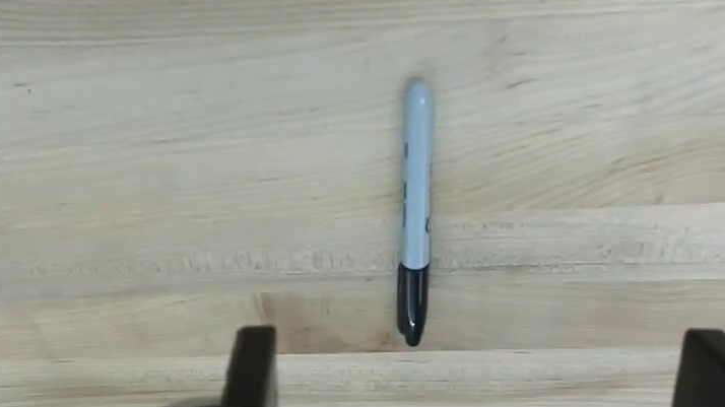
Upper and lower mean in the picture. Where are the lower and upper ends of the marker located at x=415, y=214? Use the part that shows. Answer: x=411, y=345 and x=419, y=78
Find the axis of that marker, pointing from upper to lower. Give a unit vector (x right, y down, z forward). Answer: (0.02, 0.86, 0.50)
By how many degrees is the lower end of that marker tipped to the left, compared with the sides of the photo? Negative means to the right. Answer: 2
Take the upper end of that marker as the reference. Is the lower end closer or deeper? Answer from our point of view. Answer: deeper
